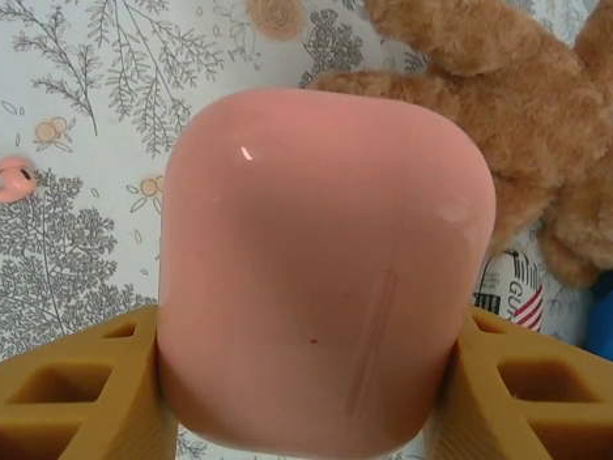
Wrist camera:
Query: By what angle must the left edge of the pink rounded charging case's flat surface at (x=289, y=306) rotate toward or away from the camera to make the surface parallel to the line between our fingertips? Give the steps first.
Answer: Normal (right, down, forward): [-0.02, 0.50, -0.87]
Line between the fingertips: [1.00, -0.01, 0.01]
Result: turn it 2° toward the camera
